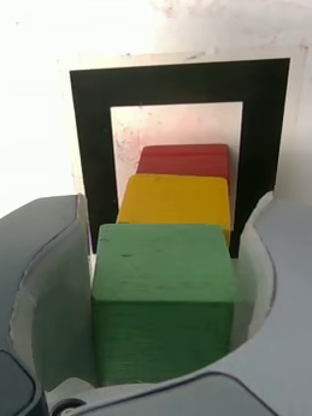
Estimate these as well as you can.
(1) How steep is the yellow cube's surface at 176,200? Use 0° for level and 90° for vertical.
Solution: 86 degrees
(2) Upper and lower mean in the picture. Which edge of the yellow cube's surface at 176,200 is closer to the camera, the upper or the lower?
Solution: lower
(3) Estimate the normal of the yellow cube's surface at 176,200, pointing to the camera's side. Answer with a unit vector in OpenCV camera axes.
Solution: x=-0.01, y=-0.83, z=-0.56
